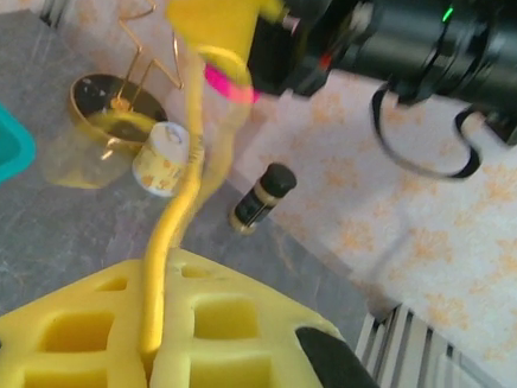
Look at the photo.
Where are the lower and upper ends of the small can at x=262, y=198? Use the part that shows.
x=234, y=228 and x=289, y=169
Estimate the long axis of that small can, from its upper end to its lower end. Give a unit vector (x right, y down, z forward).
(-0.55, 0.60, 0.58)
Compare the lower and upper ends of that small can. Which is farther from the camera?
Lower.
